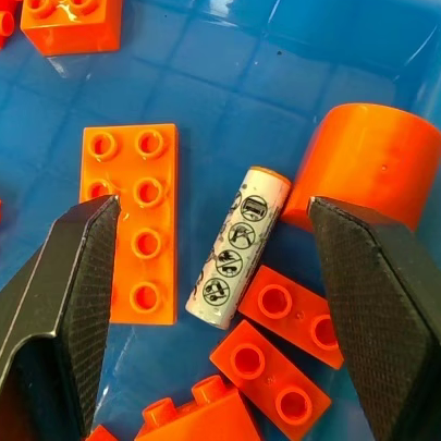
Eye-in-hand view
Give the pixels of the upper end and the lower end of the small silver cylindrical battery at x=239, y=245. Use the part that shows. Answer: x=272, y=170 and x=206, y=321
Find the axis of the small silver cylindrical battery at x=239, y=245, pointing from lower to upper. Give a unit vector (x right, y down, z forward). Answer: [0.40, -0.91, 0.08]
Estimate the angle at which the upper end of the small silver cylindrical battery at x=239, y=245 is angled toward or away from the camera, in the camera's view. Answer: Away from the camera by 3 degrees.
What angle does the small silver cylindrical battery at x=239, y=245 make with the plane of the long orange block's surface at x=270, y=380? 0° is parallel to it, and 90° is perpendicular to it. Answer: 2 degrees.
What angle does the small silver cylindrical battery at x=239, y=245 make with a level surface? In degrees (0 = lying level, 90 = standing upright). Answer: 2 degrees.
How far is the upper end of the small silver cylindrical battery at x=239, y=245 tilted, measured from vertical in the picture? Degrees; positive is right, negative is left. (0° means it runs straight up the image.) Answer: 23
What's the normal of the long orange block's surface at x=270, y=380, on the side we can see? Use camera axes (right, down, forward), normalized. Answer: [-0.01, -0.13, -0.99]
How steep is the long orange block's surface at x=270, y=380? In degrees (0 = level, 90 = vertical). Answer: 1 degree.
